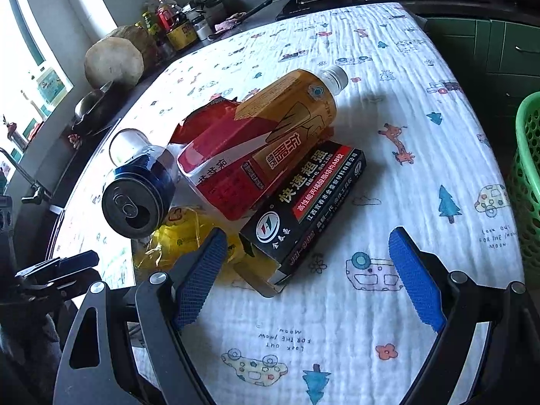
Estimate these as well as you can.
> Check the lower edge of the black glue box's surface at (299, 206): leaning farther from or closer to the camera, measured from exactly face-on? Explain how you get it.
Normal (right, down, forward): [-0.39, -0.49, -0.78]
Result: closer to the camera
